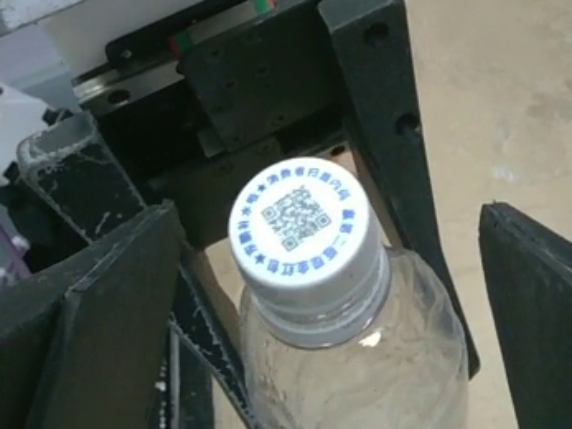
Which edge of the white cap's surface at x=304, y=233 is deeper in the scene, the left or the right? The left edge.
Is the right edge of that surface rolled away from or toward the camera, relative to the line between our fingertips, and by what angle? Toward the camera by 10°.
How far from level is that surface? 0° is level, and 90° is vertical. 11°.
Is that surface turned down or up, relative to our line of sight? Up.
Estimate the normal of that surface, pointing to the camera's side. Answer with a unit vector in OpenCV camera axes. [-0.23, -0.43, -0.87]
